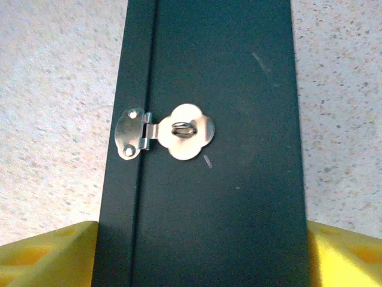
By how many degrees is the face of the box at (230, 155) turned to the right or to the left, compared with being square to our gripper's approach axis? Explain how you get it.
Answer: Normal (right, down, forward): x=-0.22, y=-0.23, z=-0.95
Fingers: x=0.01, y=-0.43, z=0.90
Result: 15° to the left
